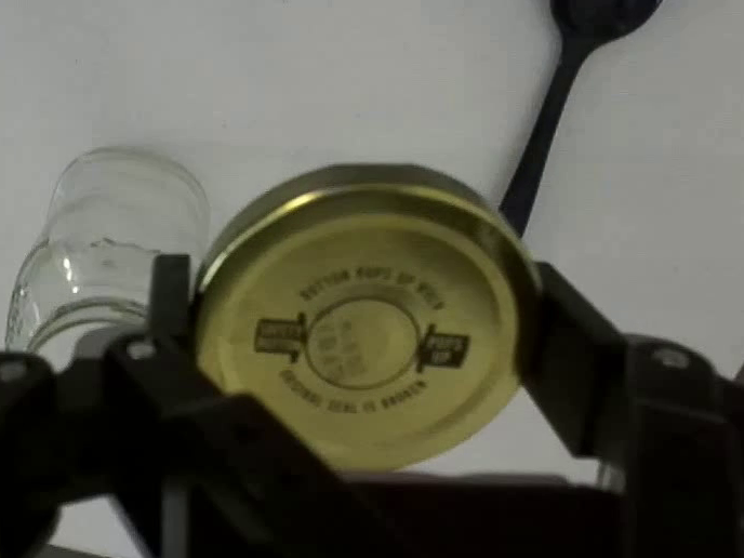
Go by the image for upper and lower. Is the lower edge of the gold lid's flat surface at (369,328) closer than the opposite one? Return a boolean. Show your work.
Normal (right, down, forward): (0.19, 0.47, -0.86)
Result: false
